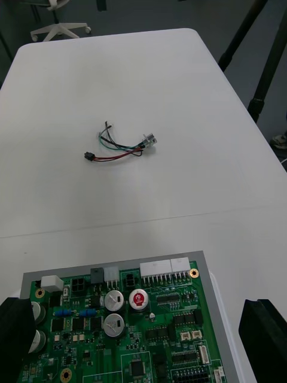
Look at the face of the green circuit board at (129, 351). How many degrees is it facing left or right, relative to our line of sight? Left by 6 degrees
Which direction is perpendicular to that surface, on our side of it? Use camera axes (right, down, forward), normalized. (-0.05, -0.55, -0.83)
